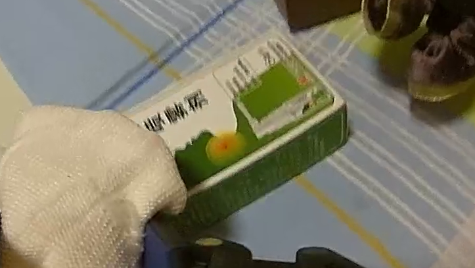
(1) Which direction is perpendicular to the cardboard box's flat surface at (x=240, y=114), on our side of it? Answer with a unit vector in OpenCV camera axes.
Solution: (-0.15, -0.52, -0.84)
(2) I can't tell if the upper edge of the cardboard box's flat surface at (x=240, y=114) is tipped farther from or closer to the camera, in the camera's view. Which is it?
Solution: Farther.
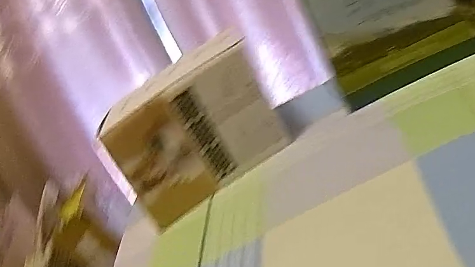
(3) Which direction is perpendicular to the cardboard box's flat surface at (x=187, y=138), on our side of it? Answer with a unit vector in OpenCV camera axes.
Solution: (0.13, 0.29, -0.95)
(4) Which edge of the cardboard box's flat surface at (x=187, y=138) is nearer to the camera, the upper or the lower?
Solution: Upper.
